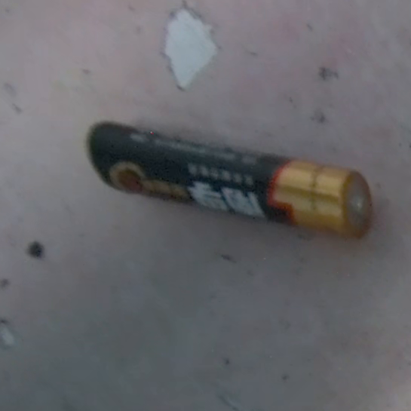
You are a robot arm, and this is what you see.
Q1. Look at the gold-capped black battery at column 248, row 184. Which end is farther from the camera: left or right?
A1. left

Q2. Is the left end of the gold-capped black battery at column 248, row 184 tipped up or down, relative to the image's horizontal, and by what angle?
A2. up by 12 degrees

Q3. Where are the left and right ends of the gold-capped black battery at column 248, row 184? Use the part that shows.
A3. column 88, row 151 and column 372, row 210

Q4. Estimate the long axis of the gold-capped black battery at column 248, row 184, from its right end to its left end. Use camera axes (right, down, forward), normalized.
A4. [-0.76, -0.07, 0.64]

